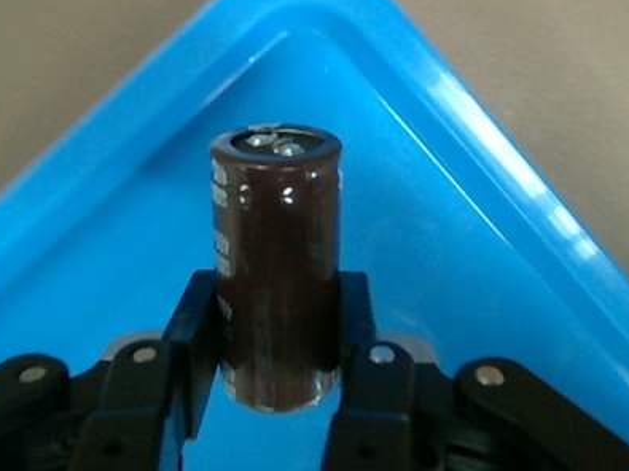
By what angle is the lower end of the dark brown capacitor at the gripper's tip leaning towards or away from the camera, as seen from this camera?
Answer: 27 degrees away from the camera.
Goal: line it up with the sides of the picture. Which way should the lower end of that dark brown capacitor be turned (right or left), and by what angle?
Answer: Turn it 3 degrees left.
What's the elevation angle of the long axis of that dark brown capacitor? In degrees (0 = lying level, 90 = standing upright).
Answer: 0 degrees.
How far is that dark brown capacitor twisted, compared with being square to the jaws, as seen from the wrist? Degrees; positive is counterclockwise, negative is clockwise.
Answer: 1
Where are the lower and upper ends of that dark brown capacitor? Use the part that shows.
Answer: column 286, row 411 and column 269, row 124
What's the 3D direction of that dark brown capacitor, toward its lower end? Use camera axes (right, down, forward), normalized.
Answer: (0.04, 0.92, 0.40)
